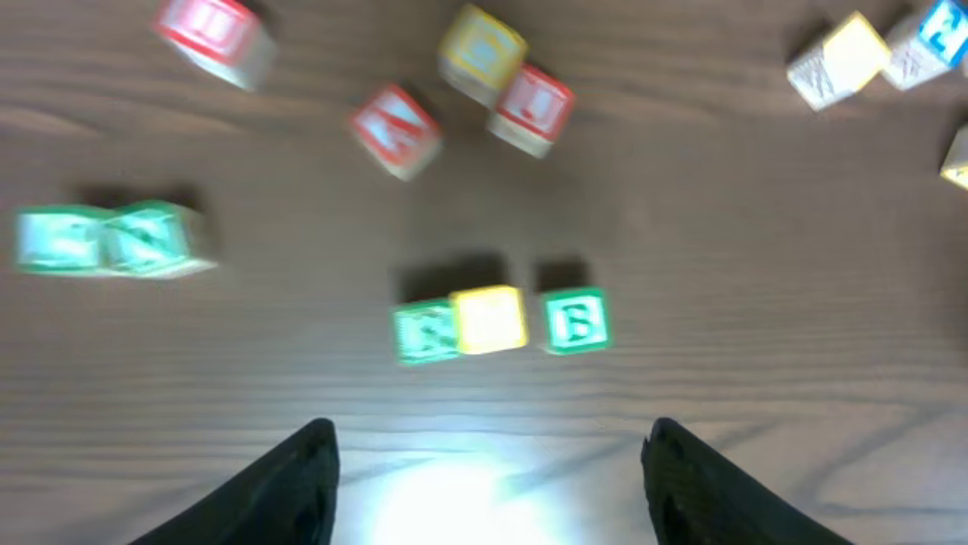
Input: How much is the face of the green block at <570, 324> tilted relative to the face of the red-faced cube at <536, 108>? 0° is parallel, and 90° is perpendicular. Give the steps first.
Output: Normal (right, down, forward): x=0.04, y=-0.02, z=-1.00
Other normal: x=0.07, y=-0.01, z=-1.00
Result: 2 degrees
